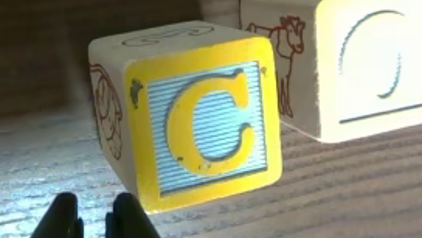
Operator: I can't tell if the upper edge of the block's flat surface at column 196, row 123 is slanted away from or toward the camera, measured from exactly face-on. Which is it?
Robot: toward the camera
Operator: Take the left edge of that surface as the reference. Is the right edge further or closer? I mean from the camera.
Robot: further
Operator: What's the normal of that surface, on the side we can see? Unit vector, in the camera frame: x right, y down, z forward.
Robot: (0.42, 0.24, -0.88)
